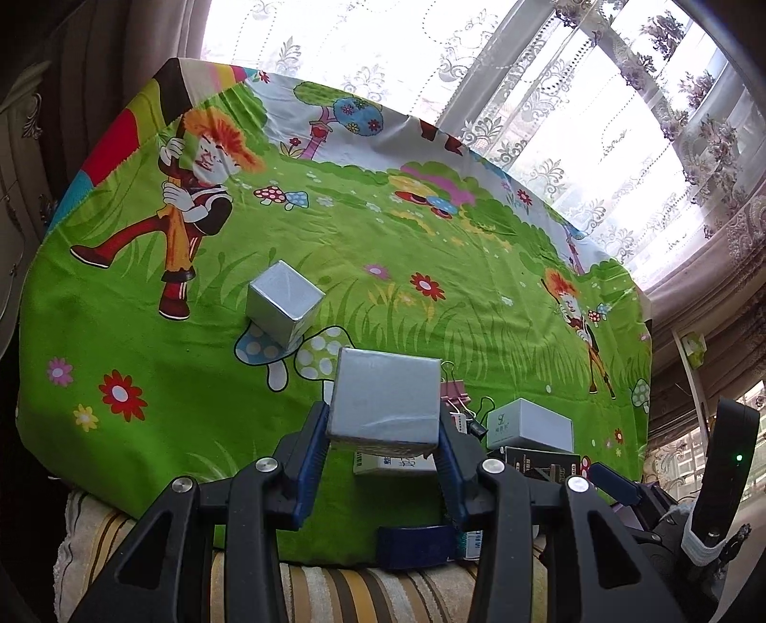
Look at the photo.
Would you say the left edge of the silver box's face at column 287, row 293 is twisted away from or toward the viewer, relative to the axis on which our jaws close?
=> toward the viewer
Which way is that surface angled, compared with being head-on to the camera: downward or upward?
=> upward
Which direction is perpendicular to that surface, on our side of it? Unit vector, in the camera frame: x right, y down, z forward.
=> (0.40, -0.54, -0.74)
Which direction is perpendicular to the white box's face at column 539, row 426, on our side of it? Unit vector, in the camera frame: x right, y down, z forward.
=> (0.40, -0.55, -0.74)
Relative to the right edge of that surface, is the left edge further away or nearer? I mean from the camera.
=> nearer
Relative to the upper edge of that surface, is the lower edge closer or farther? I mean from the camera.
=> closer
